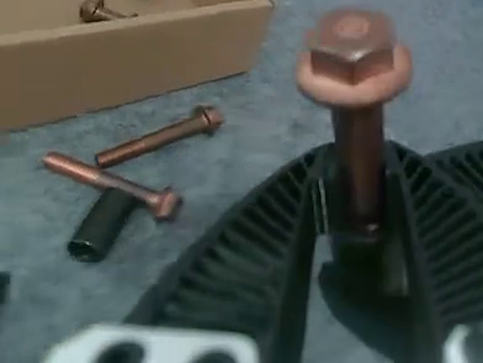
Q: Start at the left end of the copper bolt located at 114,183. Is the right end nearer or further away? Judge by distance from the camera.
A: Nearer.
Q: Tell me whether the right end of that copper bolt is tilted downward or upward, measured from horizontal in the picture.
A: Down.
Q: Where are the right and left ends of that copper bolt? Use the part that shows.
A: 179,207 and 44,157
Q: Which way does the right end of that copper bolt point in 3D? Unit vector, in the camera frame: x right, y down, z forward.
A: [0.92, 0.36, -0.17]
